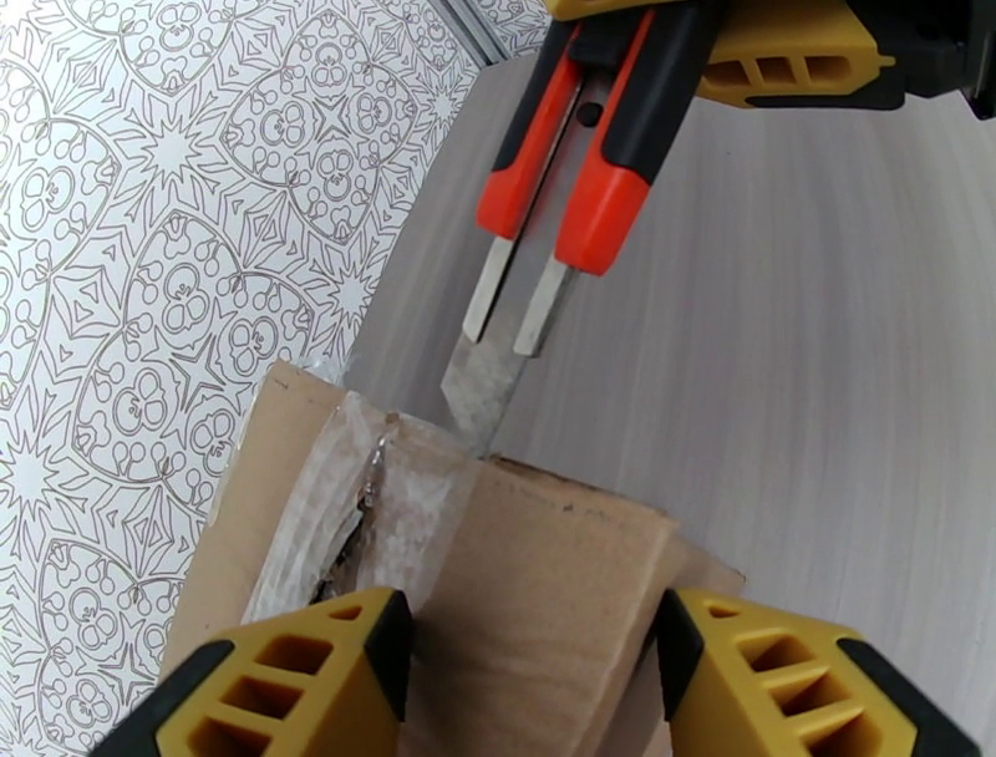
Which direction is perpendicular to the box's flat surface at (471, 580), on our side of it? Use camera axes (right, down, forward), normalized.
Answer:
(-0.49, -0.36, -0.79)
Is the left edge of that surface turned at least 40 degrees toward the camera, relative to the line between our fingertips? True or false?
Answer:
false
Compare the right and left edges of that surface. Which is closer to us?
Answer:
right
